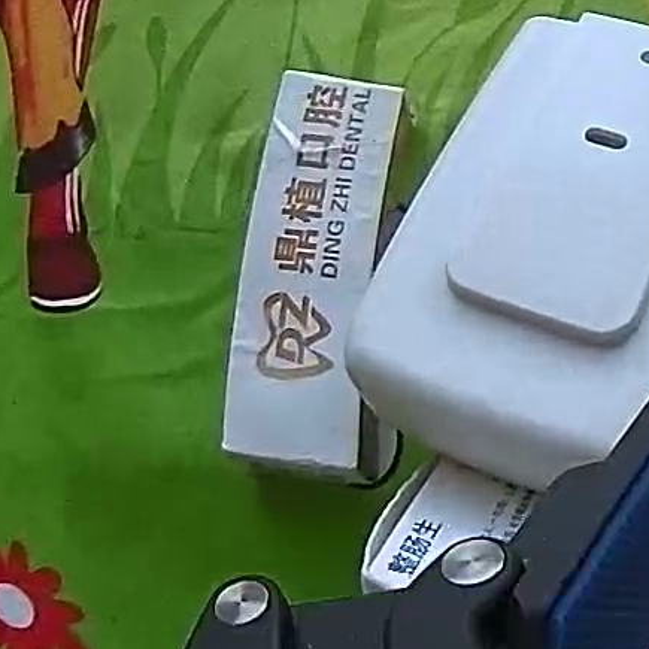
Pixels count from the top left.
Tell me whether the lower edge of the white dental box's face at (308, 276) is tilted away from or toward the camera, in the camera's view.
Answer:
toward the camera
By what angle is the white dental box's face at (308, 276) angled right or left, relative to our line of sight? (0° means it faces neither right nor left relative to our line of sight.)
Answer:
18 degrees left
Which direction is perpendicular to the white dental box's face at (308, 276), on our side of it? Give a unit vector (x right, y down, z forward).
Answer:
[-0.29, -0.28, -0.92]
